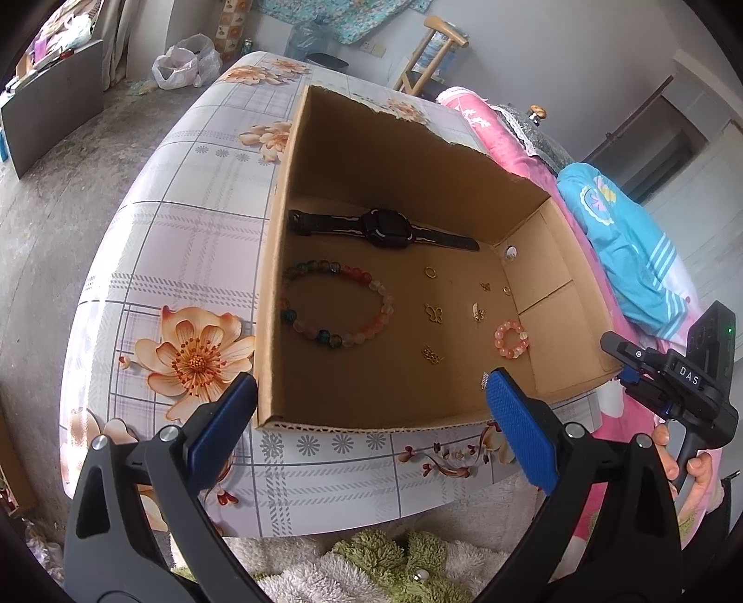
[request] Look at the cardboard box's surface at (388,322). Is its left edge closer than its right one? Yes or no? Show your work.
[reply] Normal (right, down, forward): [0.41, -0.41, -0.81]
Result: Yes.
